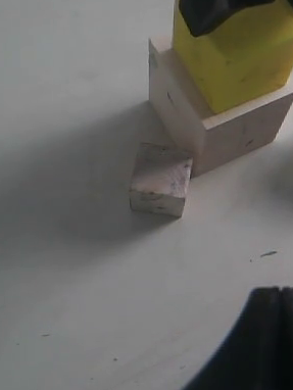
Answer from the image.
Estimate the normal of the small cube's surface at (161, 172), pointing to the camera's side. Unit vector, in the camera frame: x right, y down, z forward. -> (0.00, -0.38, -0.92)
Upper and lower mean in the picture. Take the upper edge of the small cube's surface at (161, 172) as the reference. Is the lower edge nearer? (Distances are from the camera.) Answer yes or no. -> Yes.
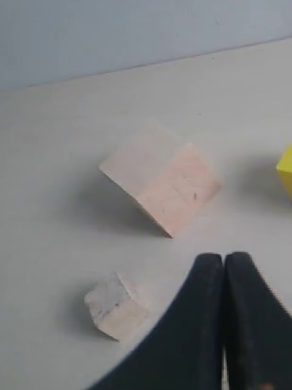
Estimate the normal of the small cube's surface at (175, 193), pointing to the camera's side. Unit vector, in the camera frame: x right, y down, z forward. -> (0.55, 0.47, -0.70)
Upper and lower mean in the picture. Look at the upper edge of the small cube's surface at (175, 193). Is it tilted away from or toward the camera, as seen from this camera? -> Toward.
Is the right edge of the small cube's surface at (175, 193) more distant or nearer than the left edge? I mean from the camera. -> More distant.
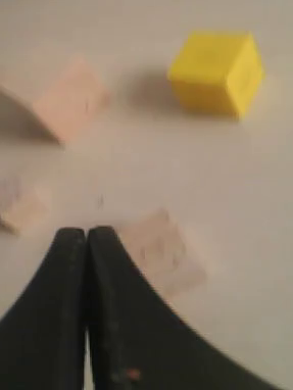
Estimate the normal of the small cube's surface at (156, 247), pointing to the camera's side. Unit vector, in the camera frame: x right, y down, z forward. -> (-0.33, -0.52, -0.79)
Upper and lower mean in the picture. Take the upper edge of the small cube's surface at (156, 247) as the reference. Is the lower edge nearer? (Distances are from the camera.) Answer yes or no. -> Yes.
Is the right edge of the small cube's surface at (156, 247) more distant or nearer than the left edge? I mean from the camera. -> Nearer.
